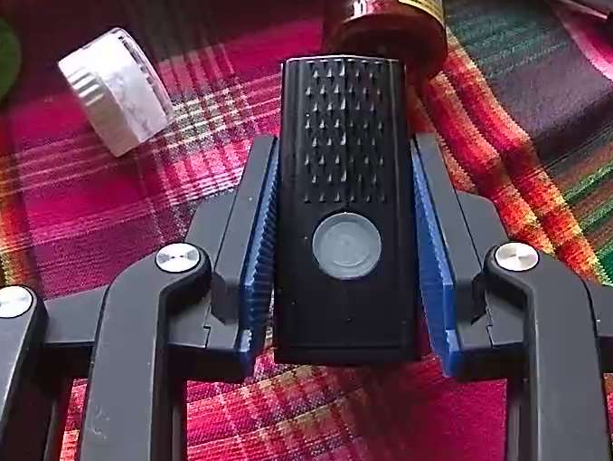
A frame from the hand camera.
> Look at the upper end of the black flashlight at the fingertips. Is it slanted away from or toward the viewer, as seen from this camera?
away from the viewer
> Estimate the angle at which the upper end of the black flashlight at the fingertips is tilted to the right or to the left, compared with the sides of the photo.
to the left by 3 degrees
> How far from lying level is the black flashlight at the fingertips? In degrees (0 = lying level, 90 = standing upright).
6 degrees
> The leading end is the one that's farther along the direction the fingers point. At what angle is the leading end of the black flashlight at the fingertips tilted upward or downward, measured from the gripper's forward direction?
upward by 42 degrees
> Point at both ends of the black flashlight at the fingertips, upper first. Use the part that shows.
(336, 53) and (351, 366)
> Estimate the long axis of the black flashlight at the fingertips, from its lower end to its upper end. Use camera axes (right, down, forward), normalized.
(-0.02, -0.98, 0.18)
